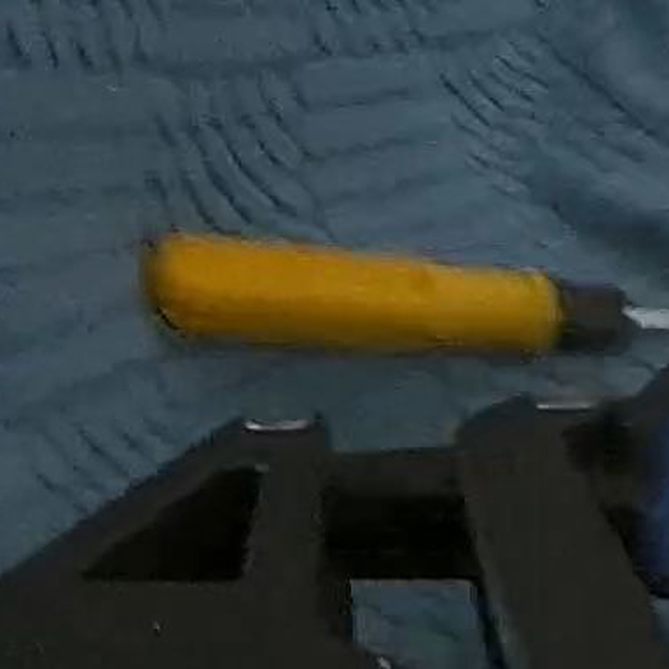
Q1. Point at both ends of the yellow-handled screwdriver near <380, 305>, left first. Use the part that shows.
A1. <141, 279> and <622, 324>

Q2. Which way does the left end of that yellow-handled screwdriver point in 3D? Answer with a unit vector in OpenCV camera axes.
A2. x=-0.97, y=-0.06, z=-0.23

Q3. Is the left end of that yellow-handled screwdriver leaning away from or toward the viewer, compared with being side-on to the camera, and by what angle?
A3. 16° toward.

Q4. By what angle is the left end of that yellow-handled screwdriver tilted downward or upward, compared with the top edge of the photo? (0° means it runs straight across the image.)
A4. 5° up.

